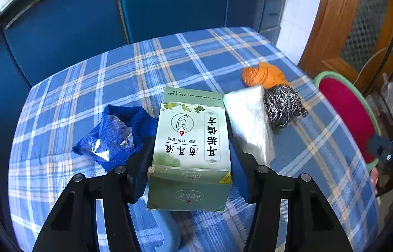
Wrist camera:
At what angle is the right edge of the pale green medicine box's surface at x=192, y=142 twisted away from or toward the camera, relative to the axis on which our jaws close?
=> Away by 6°.
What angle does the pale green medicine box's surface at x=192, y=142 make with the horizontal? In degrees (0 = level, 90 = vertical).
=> 9°.
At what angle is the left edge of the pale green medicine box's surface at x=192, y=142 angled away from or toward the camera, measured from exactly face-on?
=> Toward by 8°.
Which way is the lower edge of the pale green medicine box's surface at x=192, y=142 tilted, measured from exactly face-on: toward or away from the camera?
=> Toward.
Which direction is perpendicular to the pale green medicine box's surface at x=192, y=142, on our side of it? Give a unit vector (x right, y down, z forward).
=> [0.15, -0.52, -0.84]
